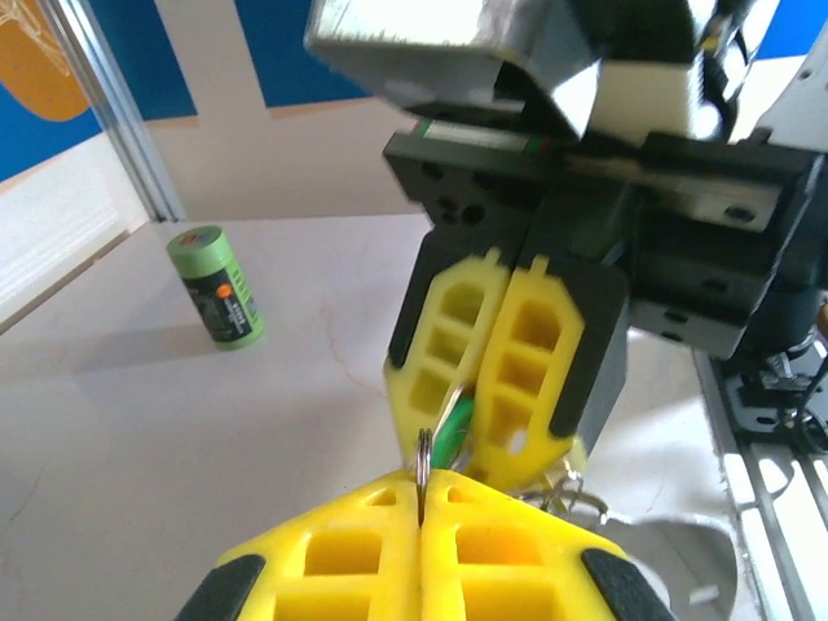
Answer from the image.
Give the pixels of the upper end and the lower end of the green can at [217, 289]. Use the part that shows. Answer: [191, 229] and [242, 346]
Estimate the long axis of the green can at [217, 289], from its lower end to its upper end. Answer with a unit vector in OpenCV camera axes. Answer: x=-0.15, y=-0.80, z=-0.58
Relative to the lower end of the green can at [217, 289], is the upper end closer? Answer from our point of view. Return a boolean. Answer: True
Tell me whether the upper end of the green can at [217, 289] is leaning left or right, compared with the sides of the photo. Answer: Left.
